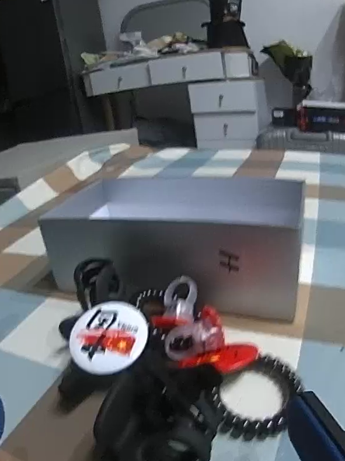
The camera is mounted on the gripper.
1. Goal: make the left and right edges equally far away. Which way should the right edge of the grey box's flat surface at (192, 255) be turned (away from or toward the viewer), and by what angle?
Turn it 23° away from the viewer.
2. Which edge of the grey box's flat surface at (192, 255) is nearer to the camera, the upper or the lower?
Upper.
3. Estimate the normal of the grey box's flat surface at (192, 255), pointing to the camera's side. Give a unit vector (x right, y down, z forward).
x=-0.39, y=0.39, z=-0.83
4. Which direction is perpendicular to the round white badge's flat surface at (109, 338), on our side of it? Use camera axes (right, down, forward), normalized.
x=-0.13, y=-0.72, z=-0.68
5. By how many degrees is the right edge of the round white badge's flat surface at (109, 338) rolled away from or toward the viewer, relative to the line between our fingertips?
11° toward.
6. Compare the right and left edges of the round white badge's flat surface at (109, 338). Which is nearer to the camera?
Right.
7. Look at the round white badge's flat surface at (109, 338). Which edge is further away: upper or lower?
Upper.
